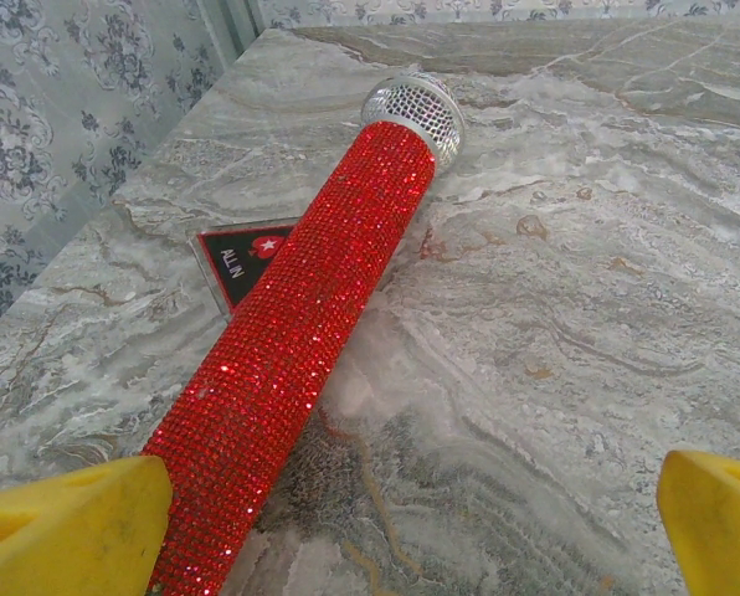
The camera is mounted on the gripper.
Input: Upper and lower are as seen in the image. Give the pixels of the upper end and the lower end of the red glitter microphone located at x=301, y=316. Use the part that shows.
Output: x=438, y=81 and x=142, y=589
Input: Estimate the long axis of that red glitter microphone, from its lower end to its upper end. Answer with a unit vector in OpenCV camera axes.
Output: x=0.39, y=-0.77, z=0.50
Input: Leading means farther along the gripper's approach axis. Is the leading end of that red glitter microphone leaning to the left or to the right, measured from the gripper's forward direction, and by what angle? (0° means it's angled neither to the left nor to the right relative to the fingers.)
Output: To the right by 23°
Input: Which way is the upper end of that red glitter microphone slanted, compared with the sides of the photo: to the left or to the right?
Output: To the right
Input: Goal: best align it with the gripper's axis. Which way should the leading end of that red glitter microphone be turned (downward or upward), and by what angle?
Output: Turn it downward by 30°
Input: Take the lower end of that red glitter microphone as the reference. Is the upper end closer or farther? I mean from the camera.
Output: Farther
